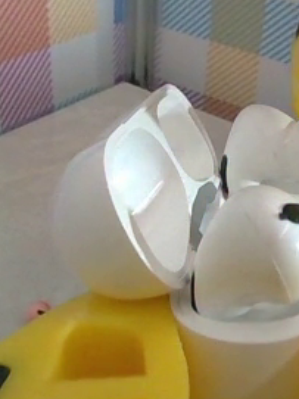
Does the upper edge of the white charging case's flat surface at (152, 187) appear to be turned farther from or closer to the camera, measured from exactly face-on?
farther
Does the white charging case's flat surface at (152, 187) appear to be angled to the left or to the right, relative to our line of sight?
right
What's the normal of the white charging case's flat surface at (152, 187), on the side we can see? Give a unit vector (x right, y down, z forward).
(0.74, -0.32, -0.59)
